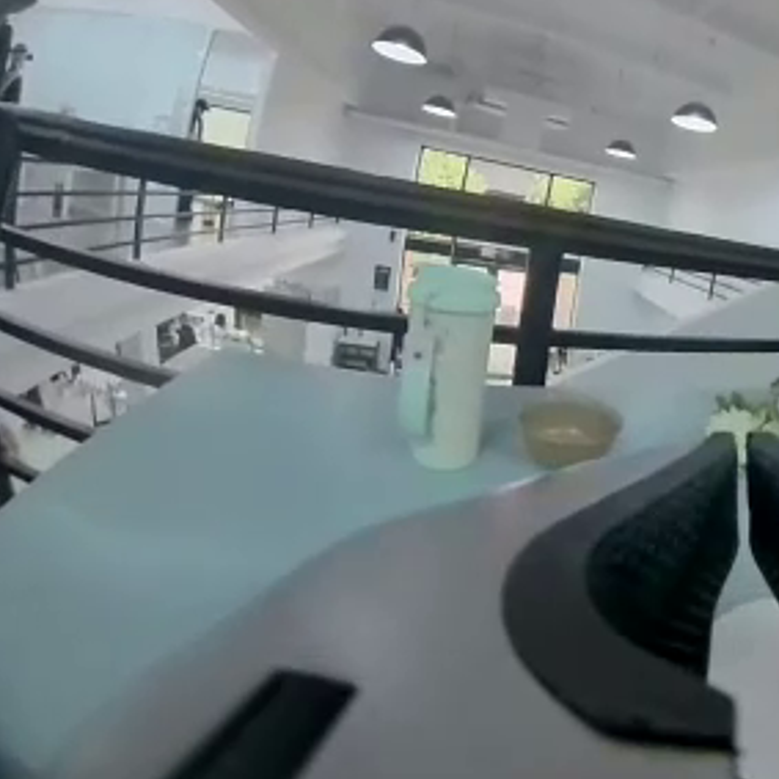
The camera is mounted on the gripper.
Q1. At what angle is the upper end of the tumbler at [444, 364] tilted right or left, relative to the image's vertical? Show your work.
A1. Ends: upper [455, 264]; lower [440, 469]
Result: 4° right

